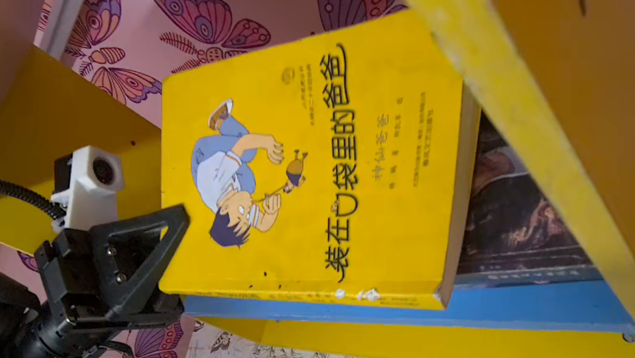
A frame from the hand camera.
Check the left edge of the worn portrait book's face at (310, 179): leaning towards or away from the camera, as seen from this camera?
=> away
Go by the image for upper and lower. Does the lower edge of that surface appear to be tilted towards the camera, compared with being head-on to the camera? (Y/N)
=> Y
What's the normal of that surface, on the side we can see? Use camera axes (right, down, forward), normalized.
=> (-0.55, -0.22, -0.81)
